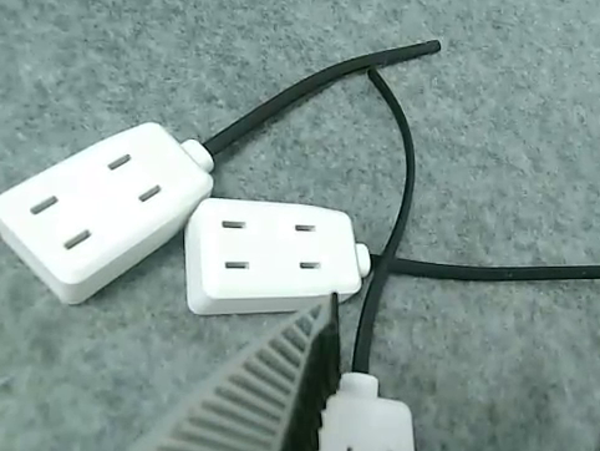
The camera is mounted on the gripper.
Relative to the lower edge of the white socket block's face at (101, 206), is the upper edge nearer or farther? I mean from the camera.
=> farther
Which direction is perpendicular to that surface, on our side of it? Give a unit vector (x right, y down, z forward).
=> x=0.31, y=-0.39, z=-0.87
